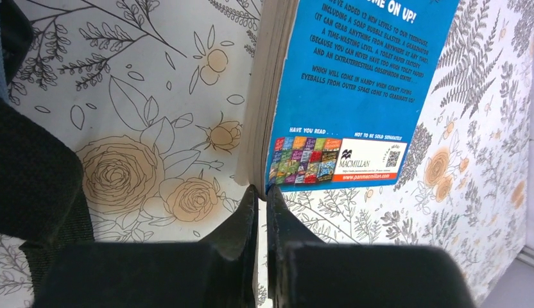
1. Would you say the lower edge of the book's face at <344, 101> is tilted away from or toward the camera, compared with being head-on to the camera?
Away
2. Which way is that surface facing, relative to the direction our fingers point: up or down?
Up
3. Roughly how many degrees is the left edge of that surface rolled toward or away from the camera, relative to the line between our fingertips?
30° toward
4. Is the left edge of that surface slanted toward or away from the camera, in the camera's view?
Toward
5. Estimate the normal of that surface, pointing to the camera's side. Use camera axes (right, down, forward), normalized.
(0.50, 0.32, -0.80)
